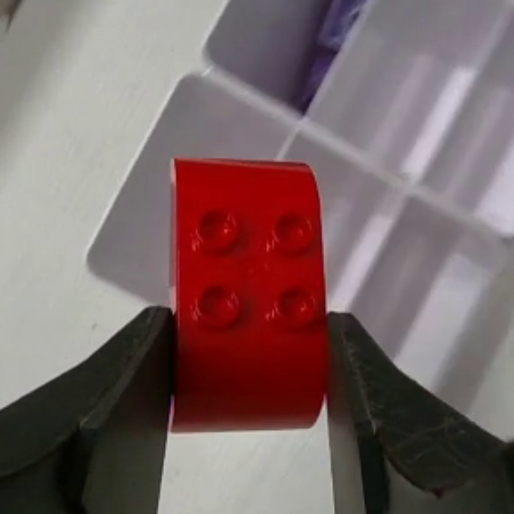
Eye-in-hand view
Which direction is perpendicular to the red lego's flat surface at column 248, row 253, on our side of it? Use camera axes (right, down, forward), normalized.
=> x=0.12, y=-0.29, z=-0.95
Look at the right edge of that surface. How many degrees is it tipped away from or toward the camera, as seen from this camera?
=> 7° away
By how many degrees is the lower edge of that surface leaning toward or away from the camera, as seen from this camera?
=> 17° toward
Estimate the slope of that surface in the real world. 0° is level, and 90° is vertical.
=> 24°
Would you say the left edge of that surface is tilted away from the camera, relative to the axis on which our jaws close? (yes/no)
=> no
